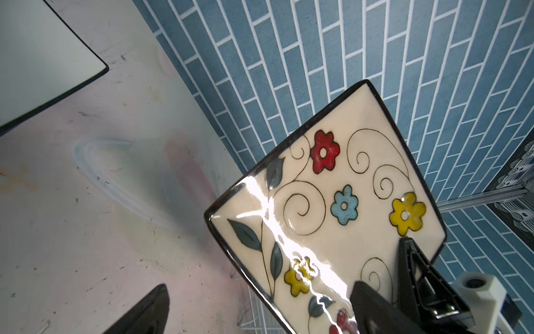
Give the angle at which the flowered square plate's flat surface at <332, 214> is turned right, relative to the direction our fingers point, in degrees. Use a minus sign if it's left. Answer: 17
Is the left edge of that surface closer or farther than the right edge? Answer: closer
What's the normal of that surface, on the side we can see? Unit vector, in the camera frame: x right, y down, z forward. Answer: [0.31, -0.09, -0.95]
